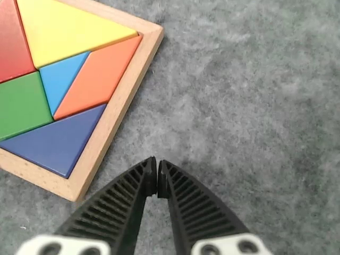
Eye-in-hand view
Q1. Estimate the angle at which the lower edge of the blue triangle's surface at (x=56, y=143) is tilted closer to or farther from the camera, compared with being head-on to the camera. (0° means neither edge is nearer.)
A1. Closer to the camera by 12°

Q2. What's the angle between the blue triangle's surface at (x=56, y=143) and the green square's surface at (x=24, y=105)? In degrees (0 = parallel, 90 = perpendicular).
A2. 1°

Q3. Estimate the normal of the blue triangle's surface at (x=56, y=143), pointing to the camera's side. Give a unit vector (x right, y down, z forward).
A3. (-0.02, -0.24, -0.97)

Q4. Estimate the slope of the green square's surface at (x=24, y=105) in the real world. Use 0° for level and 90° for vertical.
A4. 1°

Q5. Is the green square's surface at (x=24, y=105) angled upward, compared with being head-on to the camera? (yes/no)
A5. Yes

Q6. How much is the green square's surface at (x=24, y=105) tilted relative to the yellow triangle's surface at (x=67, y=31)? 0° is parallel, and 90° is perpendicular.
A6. 1°

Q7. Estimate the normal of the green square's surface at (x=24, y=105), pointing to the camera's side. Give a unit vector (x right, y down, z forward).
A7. (-0.02, -0.26, -0.97)

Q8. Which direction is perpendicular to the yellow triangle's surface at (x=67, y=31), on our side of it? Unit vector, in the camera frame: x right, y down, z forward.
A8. (-0.04, -0.27, -0.96)

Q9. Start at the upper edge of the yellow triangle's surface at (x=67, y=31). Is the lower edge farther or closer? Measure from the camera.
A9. Closer

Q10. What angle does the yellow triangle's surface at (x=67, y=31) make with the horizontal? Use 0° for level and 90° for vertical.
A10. 1°

